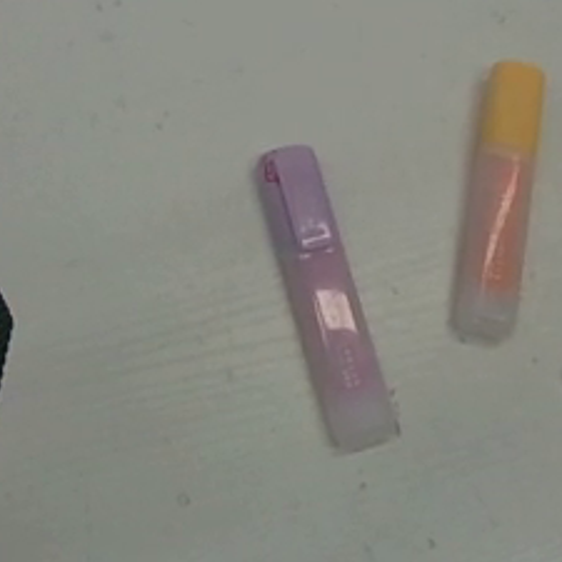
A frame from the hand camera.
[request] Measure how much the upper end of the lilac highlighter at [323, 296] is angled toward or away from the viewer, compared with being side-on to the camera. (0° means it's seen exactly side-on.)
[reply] Away by 7°.
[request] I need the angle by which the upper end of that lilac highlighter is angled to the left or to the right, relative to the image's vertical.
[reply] Left by 16°.
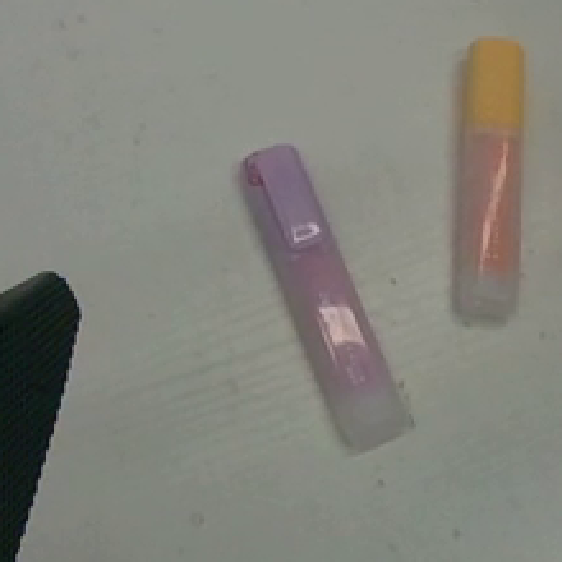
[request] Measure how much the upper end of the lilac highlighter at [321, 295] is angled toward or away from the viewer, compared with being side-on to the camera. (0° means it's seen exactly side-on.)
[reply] Away by 7°.
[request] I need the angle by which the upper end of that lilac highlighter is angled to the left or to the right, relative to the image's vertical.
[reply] Left by 23°.
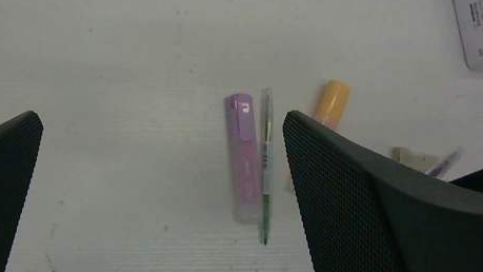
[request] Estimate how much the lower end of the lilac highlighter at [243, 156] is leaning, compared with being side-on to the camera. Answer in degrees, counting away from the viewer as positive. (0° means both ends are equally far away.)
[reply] 0
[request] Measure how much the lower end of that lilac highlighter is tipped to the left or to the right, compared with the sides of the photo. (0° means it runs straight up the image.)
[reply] Right by 5°.
